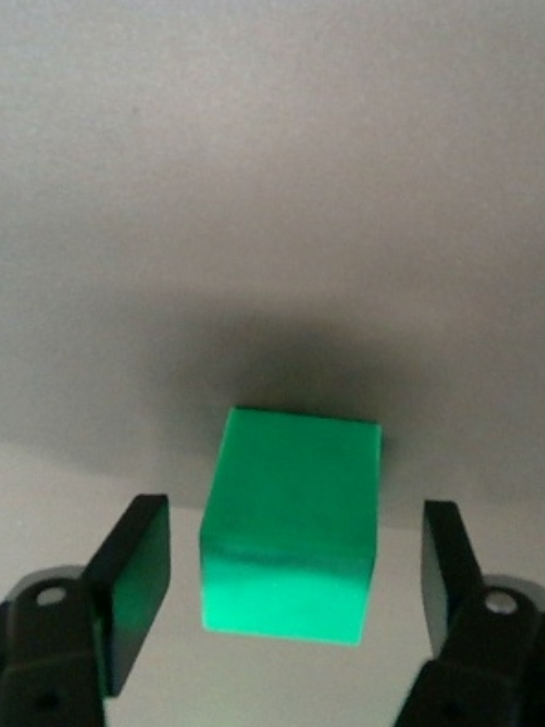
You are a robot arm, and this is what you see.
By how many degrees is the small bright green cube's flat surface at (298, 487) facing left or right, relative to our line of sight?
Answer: 0°
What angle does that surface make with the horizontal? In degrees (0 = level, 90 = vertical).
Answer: 88°
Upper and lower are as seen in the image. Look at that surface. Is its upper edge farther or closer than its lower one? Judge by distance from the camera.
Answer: farther
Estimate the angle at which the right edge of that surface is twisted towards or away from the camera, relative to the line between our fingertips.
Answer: away from the camera by 3°
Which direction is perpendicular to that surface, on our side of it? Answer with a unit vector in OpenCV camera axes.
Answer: [-0.02, -0.72, -0.70]
